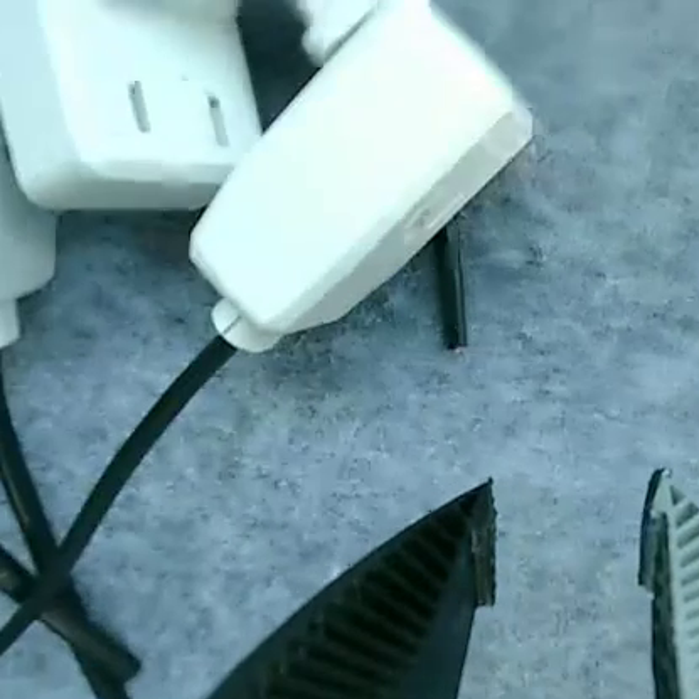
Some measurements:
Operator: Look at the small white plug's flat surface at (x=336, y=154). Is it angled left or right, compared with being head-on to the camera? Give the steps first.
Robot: Normal (right, down, forward): x=-0.33, y=0.23, z=-0.92
Result: Left.
